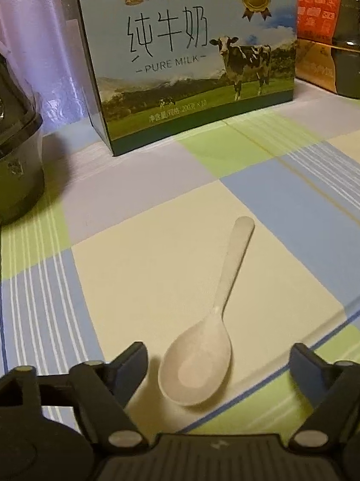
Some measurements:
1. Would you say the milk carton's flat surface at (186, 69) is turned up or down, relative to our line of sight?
down
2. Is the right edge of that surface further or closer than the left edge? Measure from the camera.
further
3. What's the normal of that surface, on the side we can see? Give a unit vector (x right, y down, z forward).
[0.47, 0.57, -0.67]
